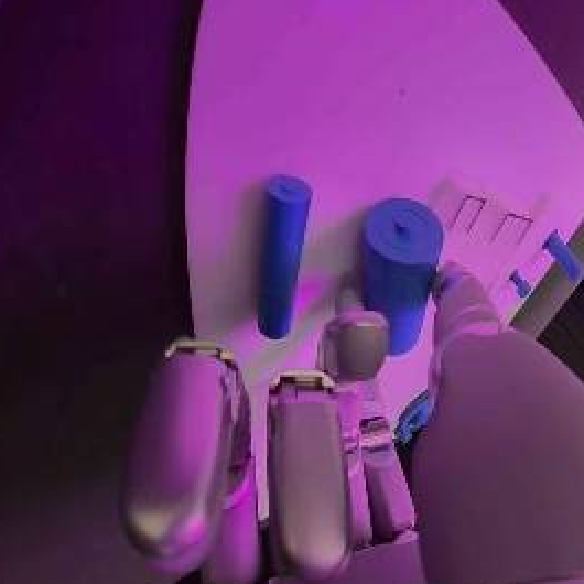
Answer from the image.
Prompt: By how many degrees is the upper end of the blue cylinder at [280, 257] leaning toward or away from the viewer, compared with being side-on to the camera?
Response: Toward the viewer by 37 deg.

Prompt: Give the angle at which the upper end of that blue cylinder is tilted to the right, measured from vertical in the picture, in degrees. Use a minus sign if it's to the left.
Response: 8

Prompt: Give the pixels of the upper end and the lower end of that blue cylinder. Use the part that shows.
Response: [293, 177] and [271, 338]

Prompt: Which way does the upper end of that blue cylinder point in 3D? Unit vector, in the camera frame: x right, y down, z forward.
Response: (0.14, -0.75, -0.64)

